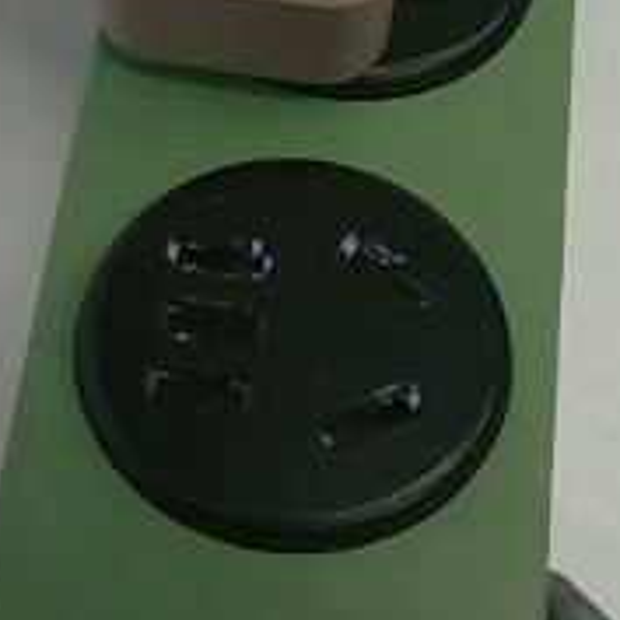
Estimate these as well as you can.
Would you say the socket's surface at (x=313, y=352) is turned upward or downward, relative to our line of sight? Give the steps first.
Normal (right, down, forward): (0.05, -0.50, -0.87)
Result: up
